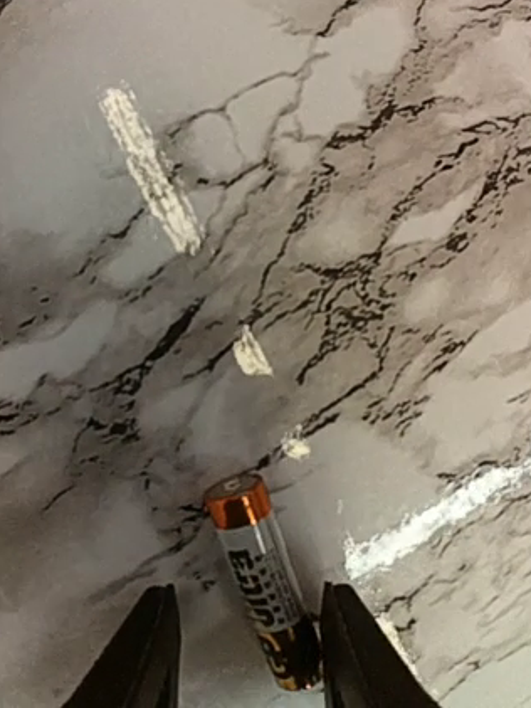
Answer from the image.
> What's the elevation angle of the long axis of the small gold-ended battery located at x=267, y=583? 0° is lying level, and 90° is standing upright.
1°
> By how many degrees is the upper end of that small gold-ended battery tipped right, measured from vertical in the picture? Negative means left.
-20
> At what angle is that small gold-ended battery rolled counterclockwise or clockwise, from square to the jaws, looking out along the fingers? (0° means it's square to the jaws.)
17° counterclockwise
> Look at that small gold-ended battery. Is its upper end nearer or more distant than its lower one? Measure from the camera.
nearer
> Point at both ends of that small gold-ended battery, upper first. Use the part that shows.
x=230, y=478 and x=306, y=688
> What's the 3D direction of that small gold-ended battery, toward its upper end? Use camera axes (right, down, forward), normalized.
[-0.30, -0.94, -0.14]
